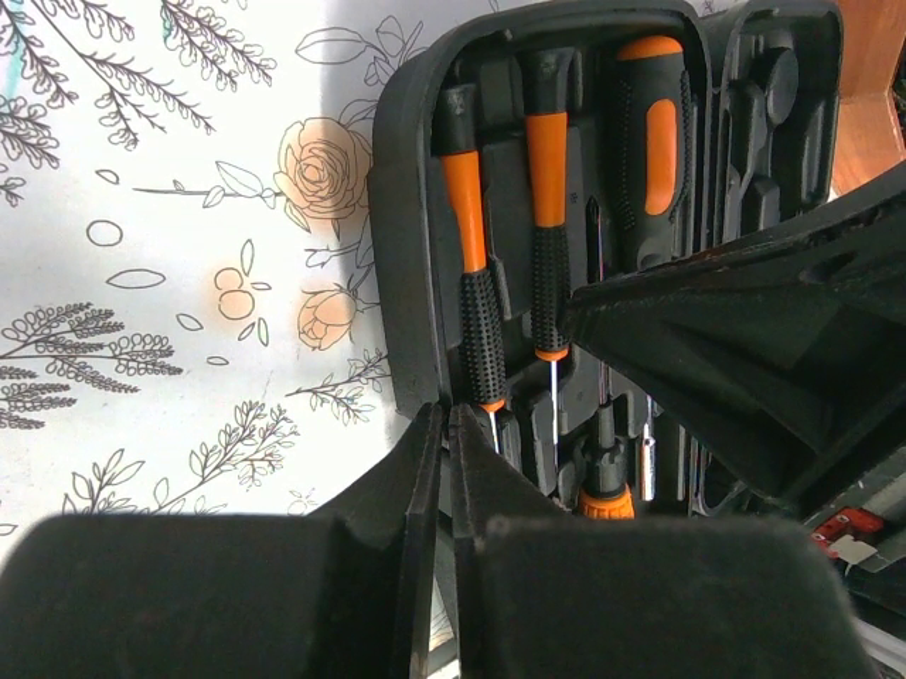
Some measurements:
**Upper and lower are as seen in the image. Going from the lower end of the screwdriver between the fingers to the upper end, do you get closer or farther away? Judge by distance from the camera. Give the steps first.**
Ends: upper (452, 86); lower (498, 453)
Axis, lower to upper (right, down, forward): [-0.13, -0.92, -0.37]
Result: Closer

